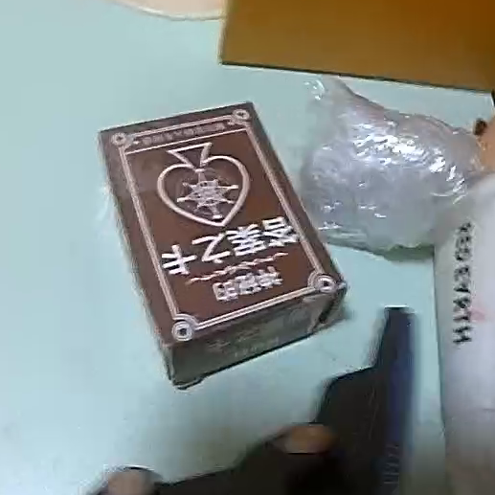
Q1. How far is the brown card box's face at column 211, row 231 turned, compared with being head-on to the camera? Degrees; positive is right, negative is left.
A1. 6

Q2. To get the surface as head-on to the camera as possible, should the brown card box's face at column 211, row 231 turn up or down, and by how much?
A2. turn it down by 34 degrees

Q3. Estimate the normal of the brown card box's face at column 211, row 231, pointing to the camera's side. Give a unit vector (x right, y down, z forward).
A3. x=0.14, y=-0.54, z=-0.83

